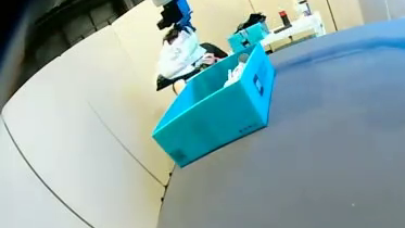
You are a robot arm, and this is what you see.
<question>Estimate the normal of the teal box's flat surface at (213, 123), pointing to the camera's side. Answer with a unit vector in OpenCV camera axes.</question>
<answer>x=-0.25, y=0.54, z=-0.80</answer>
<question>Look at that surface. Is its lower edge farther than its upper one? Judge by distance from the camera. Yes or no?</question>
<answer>Yes.</answer>
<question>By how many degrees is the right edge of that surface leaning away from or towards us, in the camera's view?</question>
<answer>14 deg towards.</answer>
